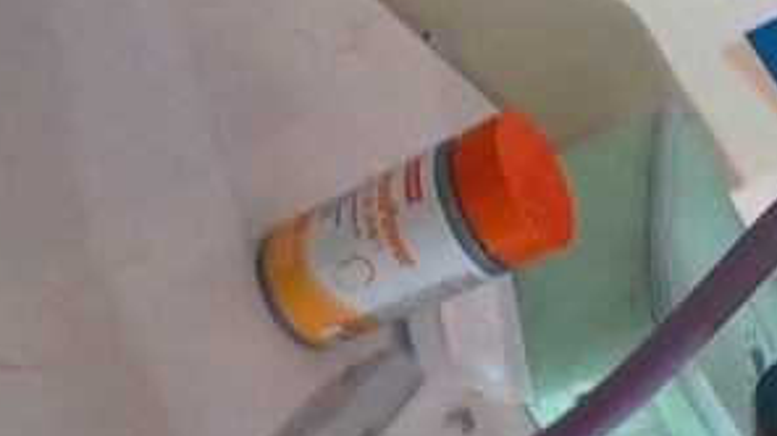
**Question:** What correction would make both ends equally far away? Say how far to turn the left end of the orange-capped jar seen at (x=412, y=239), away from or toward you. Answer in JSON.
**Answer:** {"turn": "toward", "degrees": 26}

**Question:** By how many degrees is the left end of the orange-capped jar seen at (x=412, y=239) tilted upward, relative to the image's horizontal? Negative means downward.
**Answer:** -25

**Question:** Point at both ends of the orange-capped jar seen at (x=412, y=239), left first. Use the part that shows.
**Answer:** (x=269, y=305) and (x=561, y=170)

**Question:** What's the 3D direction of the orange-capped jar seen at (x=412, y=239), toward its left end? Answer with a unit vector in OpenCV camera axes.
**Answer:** x=-0.81, y=0.38, z=0.44

